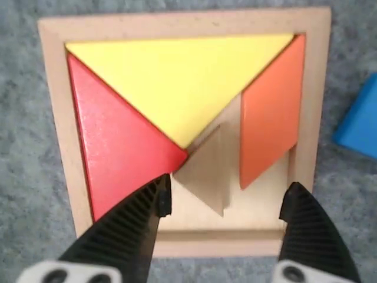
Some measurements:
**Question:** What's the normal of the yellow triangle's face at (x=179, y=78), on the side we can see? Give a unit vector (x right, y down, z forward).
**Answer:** [-0.05, 0.28, -0.96]

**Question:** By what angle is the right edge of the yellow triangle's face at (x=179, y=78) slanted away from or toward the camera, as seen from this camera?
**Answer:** 5 deg toward the camera

